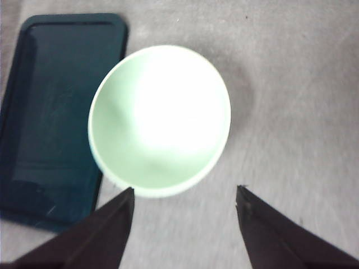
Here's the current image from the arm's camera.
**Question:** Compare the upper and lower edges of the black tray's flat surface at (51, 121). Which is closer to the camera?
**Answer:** the lower edge

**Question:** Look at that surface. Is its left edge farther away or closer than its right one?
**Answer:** farther away

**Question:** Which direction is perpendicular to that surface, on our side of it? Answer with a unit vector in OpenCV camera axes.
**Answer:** x=-0.24, y=-0.16, z=-0.96

